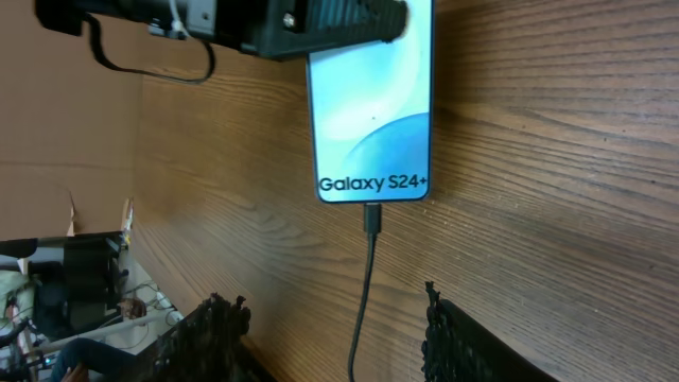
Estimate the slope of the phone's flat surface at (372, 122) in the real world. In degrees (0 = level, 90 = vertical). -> 43 degrees
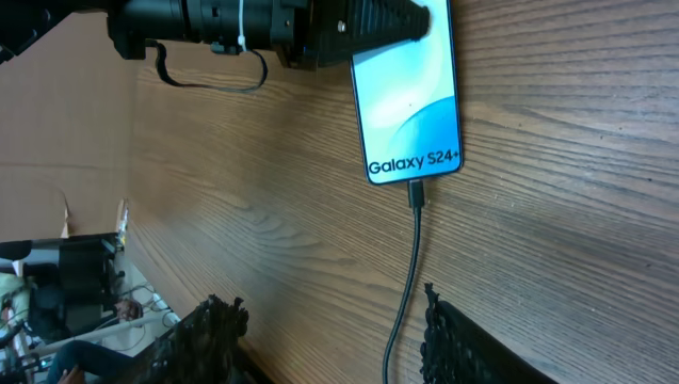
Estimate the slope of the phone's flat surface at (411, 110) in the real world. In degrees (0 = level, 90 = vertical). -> 48 degrees
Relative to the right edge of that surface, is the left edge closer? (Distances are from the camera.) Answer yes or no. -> Yes
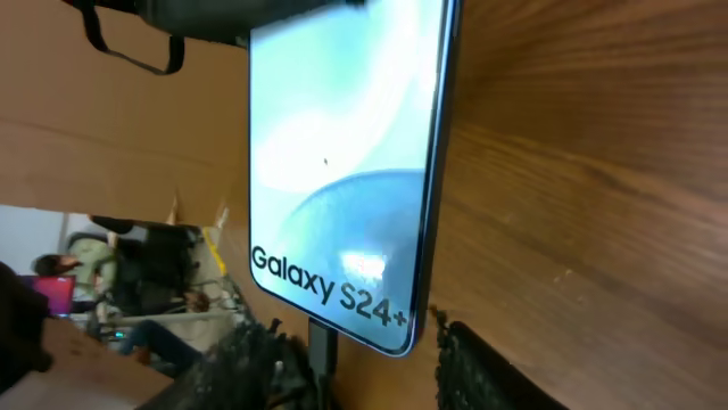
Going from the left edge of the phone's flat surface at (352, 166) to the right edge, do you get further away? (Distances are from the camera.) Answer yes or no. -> No
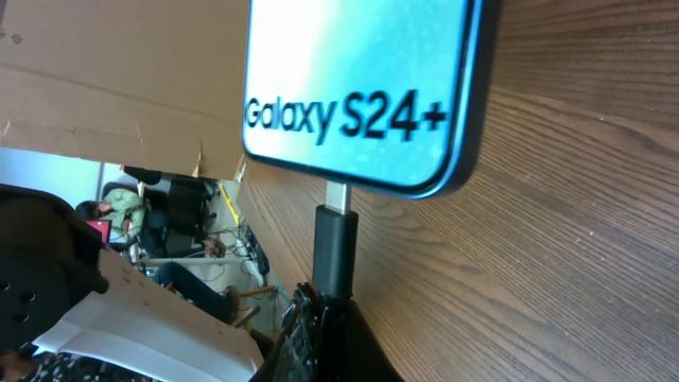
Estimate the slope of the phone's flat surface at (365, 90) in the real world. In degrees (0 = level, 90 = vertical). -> 8 degrees
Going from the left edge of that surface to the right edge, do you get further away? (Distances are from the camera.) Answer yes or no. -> No
